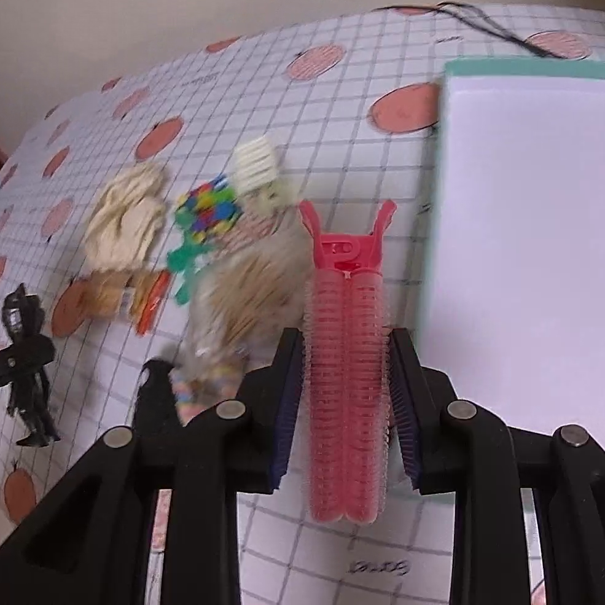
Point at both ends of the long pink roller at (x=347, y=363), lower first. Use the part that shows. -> (x=345, y=523) and (x=348, y=200)
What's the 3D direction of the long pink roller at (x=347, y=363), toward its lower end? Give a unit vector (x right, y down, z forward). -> x=-0.03, y=1.00, z=-0.09
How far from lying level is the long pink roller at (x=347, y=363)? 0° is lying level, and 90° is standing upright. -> 17°
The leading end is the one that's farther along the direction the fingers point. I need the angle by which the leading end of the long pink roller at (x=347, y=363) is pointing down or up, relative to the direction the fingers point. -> up by 60°
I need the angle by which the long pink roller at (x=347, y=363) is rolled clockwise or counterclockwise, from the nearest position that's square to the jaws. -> clockwise by 1°
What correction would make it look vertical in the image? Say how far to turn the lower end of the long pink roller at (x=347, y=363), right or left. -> turn it right by 1°
